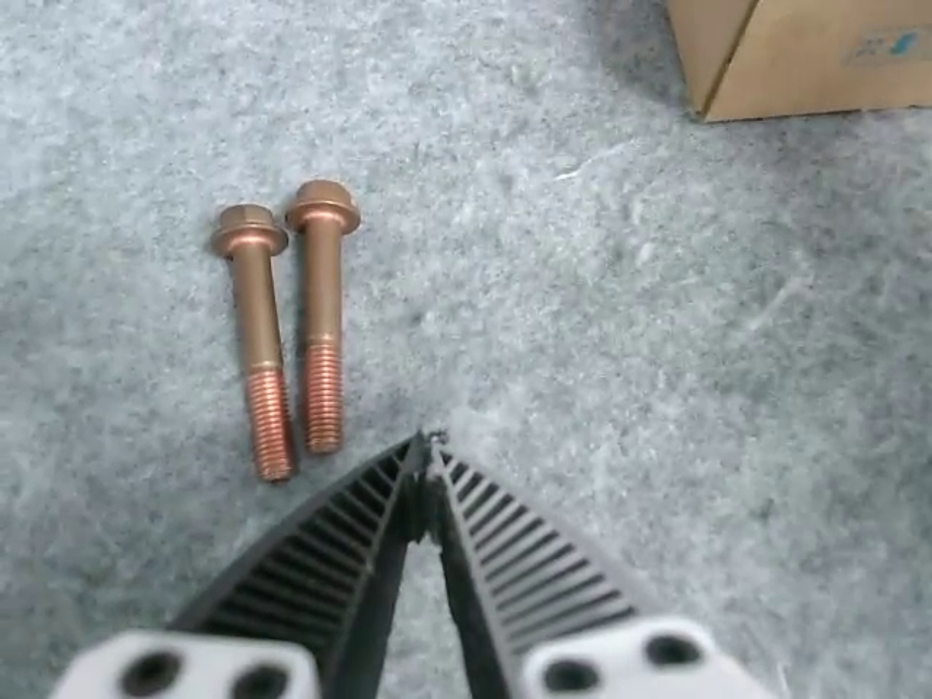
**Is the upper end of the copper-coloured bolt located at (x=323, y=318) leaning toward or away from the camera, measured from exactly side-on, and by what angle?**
away by 20 degrees

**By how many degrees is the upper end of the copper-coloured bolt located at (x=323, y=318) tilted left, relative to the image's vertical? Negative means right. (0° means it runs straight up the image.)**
0

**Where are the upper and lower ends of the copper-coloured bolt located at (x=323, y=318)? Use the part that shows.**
(x=323, y=181) and (x=323, y=452)

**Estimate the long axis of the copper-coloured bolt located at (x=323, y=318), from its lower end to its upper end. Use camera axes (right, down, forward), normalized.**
x=-0.06, y=-0.96, z=0.28

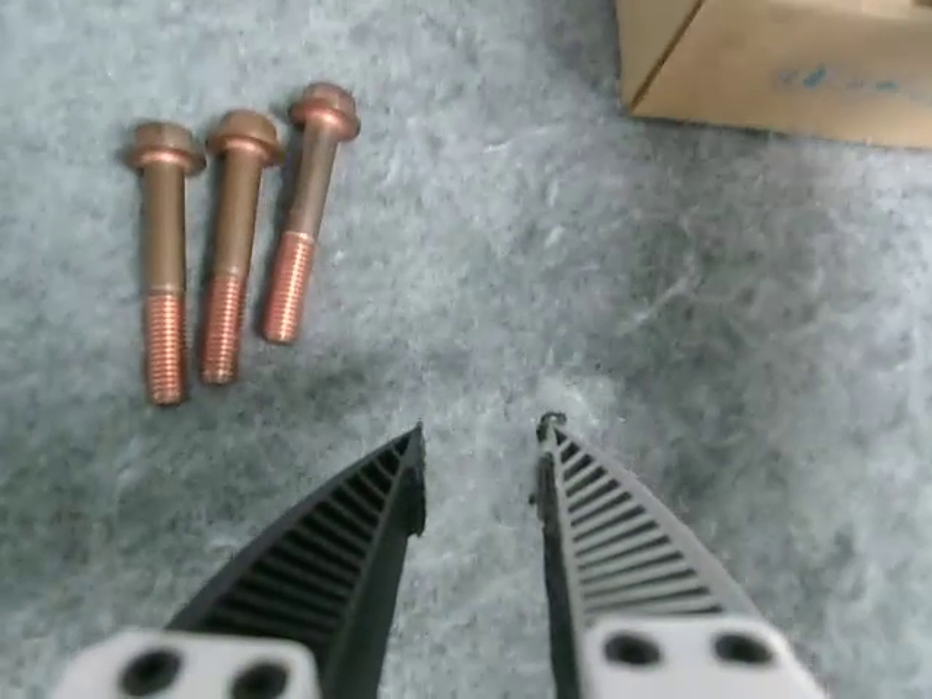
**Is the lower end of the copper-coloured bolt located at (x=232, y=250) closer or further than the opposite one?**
closer

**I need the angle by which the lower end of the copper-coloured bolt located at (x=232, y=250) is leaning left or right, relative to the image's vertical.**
left by 8 degrees

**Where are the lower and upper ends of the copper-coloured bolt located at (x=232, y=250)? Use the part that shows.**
(x=214, y=383) and (x=251, y=111)

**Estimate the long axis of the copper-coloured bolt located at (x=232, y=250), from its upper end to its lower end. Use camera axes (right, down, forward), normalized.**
x=-0.05, y=0.97, z=-0.22

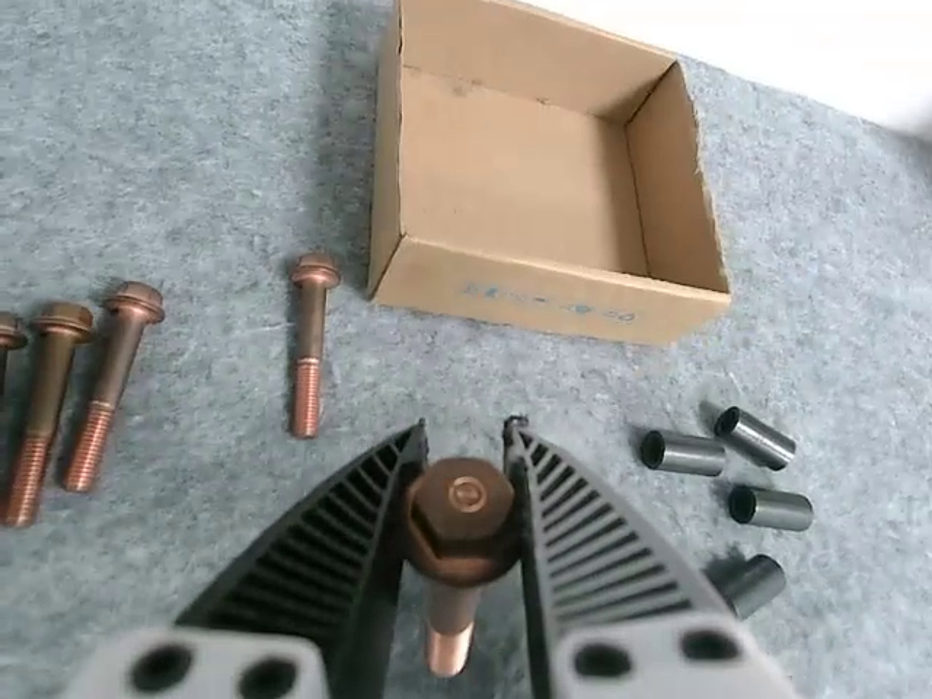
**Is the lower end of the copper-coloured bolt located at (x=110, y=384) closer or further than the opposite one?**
closer

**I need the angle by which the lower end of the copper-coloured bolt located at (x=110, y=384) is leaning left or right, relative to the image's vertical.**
left by 18 degrees

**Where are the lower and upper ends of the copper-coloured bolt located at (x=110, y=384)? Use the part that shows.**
(x=75, y=491) and (x=143, y=283)

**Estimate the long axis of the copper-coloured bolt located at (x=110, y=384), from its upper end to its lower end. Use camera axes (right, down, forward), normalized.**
x=-0.10, y=0.92, z=-0.38

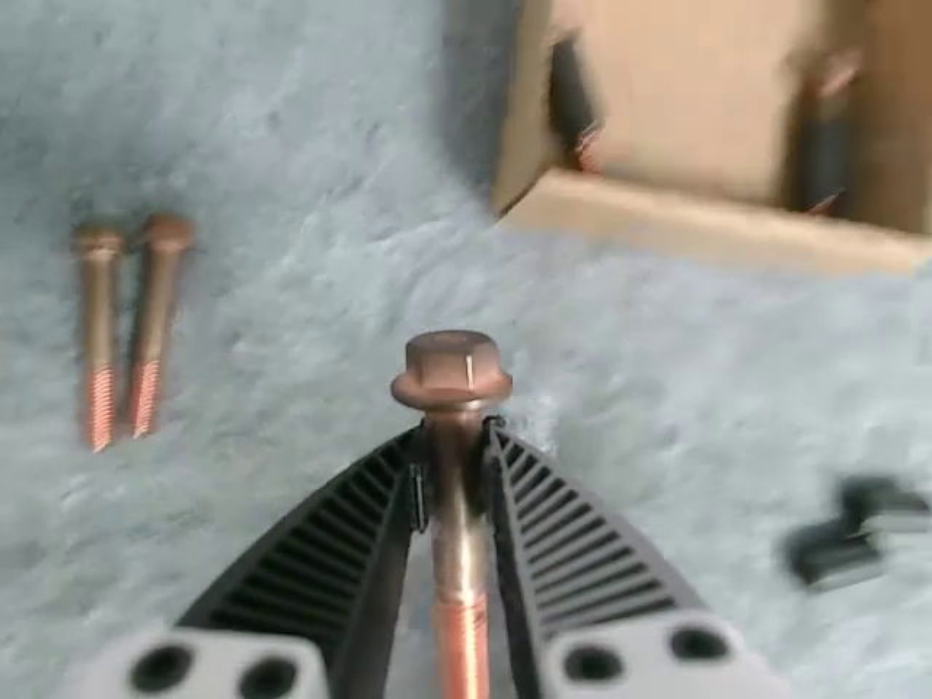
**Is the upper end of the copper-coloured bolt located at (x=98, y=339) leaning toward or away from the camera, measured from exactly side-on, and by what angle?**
toward by 2 degrees

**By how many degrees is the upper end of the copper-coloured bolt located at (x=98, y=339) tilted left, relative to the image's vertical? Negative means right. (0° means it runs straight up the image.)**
1

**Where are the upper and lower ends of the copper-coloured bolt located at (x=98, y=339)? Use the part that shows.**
(x=97, y=226) and (x=99, y=451)

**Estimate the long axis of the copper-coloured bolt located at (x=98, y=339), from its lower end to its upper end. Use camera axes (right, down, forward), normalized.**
x=0.01, y=-1.00, z=-0.05

